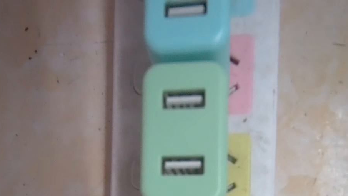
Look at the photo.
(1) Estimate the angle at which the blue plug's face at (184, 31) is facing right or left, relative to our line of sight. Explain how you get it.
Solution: Normal (right, down, forward): x=-0.14, y=-0.45, z=-0.88
Result: 7 degrees left
